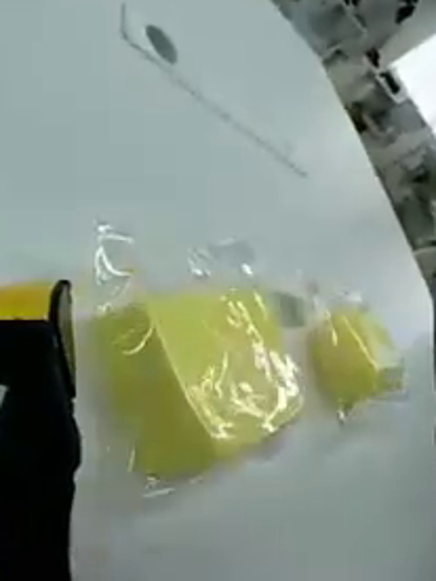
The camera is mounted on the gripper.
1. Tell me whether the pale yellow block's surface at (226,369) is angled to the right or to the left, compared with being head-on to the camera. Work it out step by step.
Normal (right, down, forward): [0.75, -0.38, -0.54]
Result: Right
